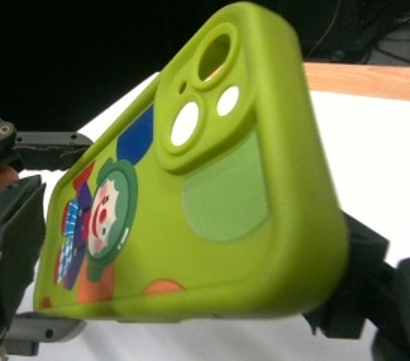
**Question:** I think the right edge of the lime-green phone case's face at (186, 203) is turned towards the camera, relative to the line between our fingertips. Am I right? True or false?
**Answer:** true

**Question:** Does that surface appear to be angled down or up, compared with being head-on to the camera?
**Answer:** up

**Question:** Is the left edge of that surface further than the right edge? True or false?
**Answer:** true

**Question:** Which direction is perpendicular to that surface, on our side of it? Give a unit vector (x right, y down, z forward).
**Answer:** [-0.74, -0.24, -0.63]

